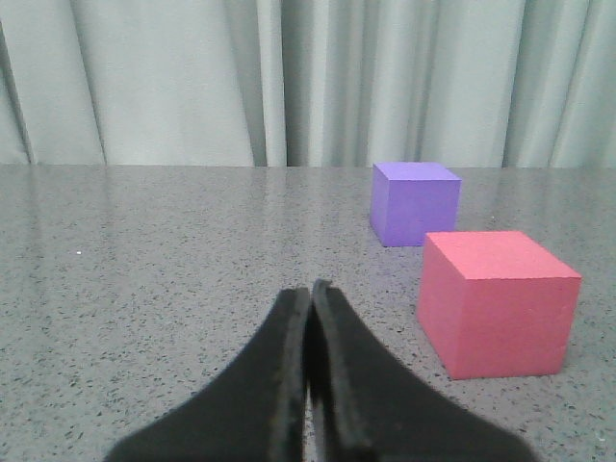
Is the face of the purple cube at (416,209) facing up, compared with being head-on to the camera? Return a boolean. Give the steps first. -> Normal (right, down, forward): (0.06, 0.38, -0.92)
Result: False
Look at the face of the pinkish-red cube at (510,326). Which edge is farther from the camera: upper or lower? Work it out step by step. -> Normal (right, down, forward): (0.07, 0.38, -0.92)
Result: The lower edge
